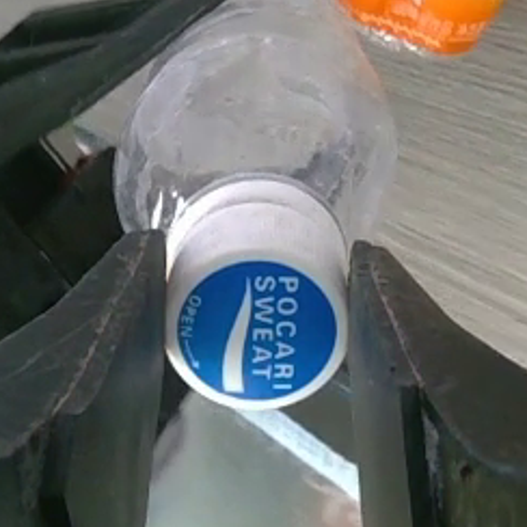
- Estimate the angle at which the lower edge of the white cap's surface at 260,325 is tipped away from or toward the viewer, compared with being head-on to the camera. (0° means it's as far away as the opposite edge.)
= 24° away
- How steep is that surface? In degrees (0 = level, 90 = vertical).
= 48°
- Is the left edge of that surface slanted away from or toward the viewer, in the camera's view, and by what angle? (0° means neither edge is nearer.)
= 1° away
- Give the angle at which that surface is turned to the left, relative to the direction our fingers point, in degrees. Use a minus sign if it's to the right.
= 0
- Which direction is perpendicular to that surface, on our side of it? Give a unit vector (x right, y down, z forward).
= [-0.02, 0.34, -0.94]
